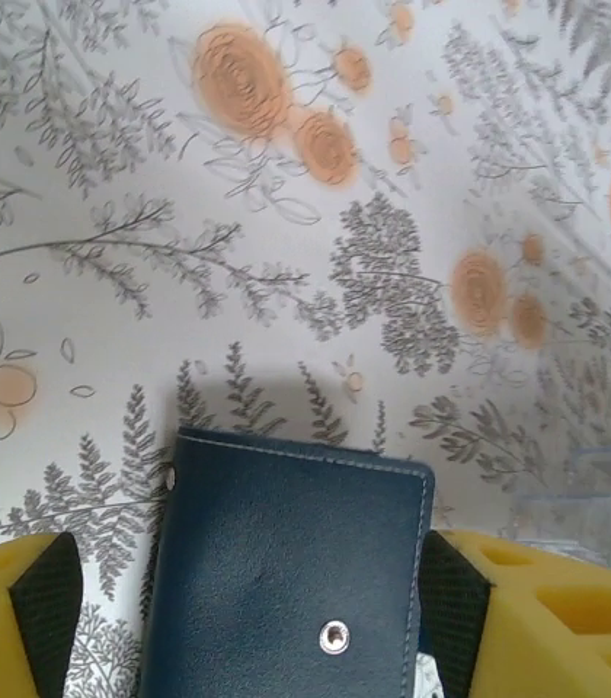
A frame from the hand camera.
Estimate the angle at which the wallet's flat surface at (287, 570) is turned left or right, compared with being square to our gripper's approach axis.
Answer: Right by 6 deg
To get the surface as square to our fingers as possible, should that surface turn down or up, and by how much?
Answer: Turn it down by 31 deg
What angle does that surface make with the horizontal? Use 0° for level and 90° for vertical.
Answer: 28 deg
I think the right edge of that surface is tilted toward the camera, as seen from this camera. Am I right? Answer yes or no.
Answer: No
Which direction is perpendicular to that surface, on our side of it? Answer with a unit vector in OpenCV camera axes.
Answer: (0.19, -0.09, -0.98)
